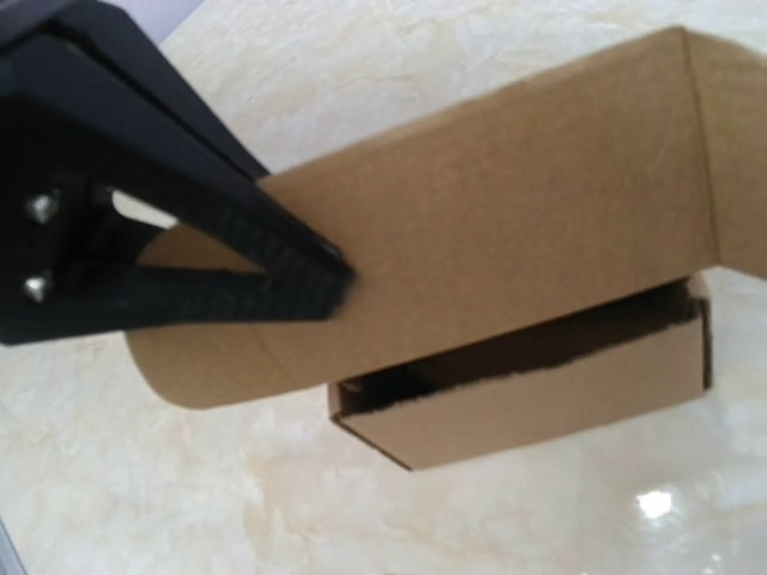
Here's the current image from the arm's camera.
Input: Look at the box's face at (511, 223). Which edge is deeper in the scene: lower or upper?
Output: Lower.
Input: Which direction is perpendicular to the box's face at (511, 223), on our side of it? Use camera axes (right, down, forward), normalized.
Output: x=-0.09, y=0.58, z=-0.81
